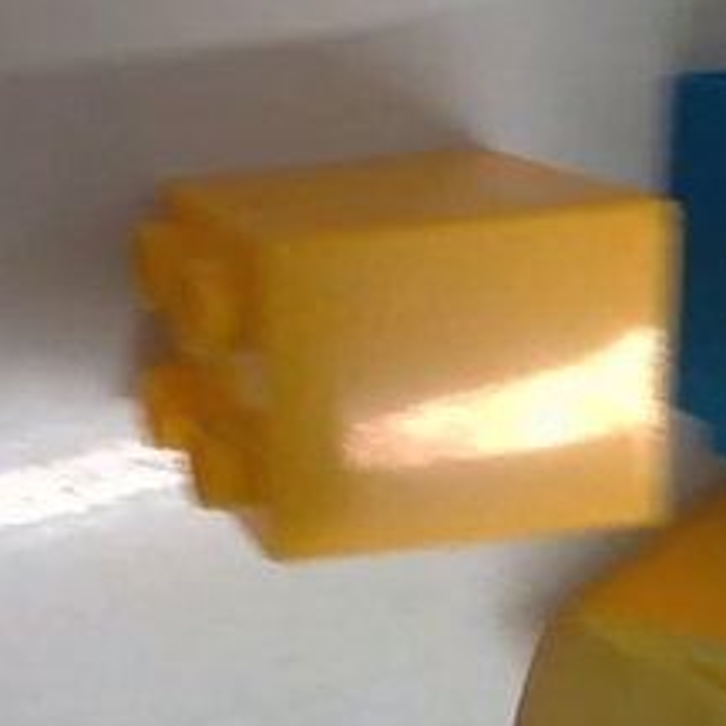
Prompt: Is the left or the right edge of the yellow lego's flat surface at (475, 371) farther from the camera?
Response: Right.

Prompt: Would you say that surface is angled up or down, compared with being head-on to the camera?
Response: Down.

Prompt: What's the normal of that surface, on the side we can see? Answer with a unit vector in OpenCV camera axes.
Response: [0.39, 0.28, -0.88]

